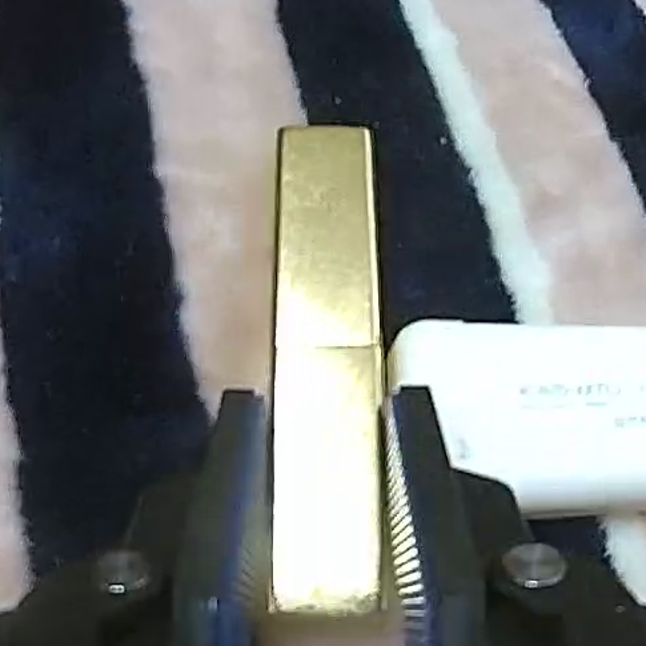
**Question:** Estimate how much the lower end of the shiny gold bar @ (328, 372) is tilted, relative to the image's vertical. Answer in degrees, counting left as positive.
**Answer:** 0

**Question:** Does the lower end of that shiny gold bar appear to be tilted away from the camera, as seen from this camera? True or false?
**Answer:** false

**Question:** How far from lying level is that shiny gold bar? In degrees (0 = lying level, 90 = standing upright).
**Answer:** 2 degrees

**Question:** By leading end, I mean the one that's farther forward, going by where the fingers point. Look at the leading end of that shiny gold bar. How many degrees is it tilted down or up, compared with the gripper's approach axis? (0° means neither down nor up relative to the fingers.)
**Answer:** up by 43 degrees

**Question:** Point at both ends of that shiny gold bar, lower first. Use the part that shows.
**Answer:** (328, 617) and (328, 125)

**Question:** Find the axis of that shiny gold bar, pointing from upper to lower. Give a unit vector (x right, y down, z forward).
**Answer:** [0.00, 0.92, -0.38]

